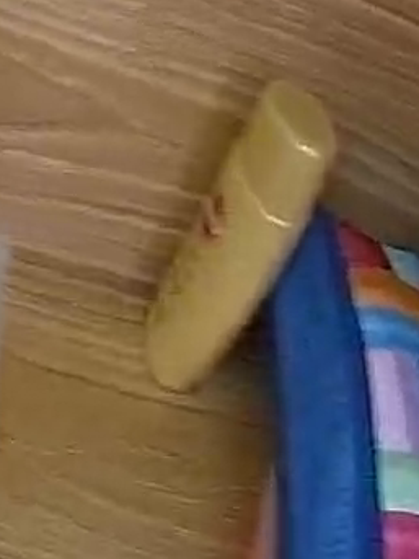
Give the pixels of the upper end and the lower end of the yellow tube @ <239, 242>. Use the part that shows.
<313, 93> and <157, 387>
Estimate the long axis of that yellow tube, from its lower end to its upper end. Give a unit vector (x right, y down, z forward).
[0.42, -0.72, -0.55]
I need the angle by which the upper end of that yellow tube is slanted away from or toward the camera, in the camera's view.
toward by 32 deg
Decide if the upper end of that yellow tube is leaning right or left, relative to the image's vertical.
right
